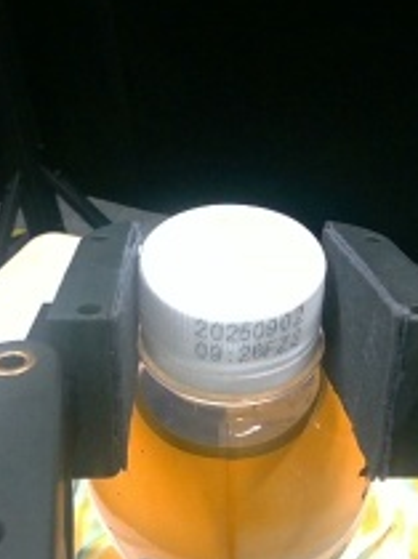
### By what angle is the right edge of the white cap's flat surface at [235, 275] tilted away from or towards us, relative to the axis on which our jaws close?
0 degrees

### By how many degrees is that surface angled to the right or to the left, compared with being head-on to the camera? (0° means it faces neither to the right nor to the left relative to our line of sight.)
to the right by 4 degrees

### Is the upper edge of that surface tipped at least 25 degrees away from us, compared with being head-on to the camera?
yes

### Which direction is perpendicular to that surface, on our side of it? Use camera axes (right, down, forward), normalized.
(0.01, -0.76, -0.65)

